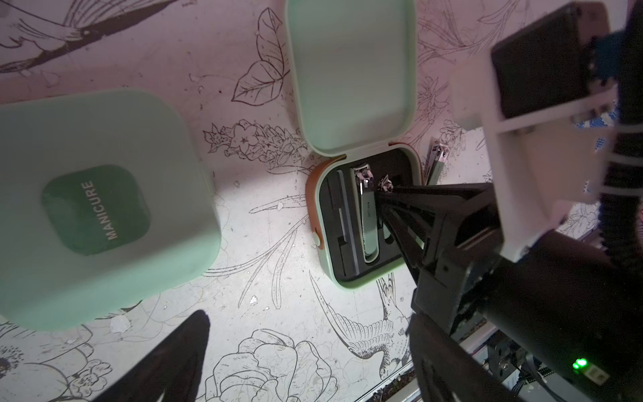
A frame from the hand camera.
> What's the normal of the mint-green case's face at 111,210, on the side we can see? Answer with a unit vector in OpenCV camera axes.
x=0.41, y=0.16, z=-0.90
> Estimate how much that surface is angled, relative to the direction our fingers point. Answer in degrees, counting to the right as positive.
22
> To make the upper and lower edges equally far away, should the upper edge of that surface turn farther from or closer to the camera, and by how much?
Turn it 11° farther from the camera.
